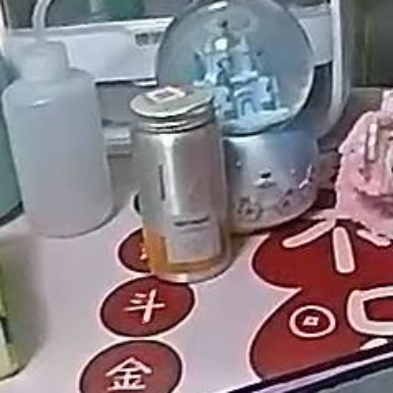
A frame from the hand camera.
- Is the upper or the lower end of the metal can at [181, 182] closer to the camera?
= Upper
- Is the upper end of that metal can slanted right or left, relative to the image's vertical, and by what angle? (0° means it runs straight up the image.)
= 6 deg left
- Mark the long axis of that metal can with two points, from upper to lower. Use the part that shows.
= [171, 84] and [191, 280]
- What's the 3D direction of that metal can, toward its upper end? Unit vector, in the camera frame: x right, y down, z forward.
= [-0.09, -0.91, -0.40]
